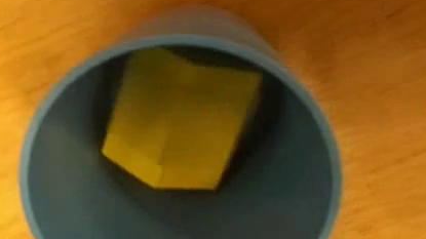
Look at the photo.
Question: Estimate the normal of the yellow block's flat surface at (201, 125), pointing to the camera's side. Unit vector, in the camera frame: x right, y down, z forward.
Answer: [0.18, 0.34, -0.92]

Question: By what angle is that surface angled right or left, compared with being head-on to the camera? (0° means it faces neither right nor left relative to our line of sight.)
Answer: right by 10 degrees

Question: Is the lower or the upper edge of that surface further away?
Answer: lower

